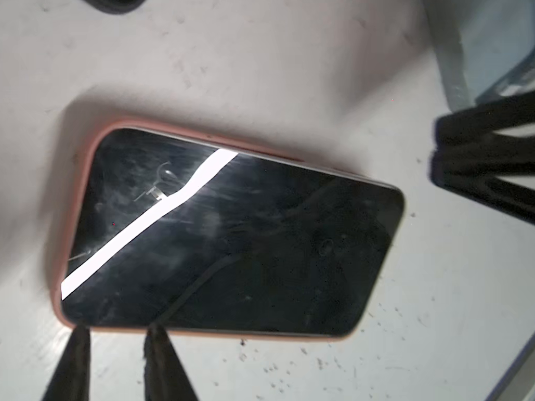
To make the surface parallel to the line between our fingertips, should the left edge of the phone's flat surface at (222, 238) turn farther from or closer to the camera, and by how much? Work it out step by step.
Normal (right, down, forward): x=0.63, y=0.30, z=-0.72
Line between the fingertips: x=0.92, y=-0.03, z=0.40
Result: Turn it farther from the camera by 16 degrees.
